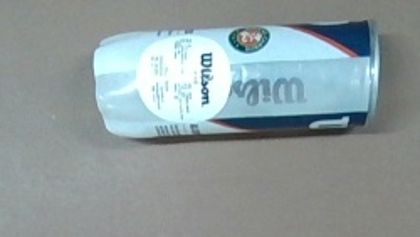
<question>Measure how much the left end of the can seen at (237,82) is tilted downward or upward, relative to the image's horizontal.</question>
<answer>1 degree down</answer>
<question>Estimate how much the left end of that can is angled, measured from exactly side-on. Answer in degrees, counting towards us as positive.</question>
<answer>-2</answer>
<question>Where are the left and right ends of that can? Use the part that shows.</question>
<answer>(95,86) and (378,79)</answer>
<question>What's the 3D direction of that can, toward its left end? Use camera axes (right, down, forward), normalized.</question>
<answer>(-1.00, 0.03, 0.08)</answer>
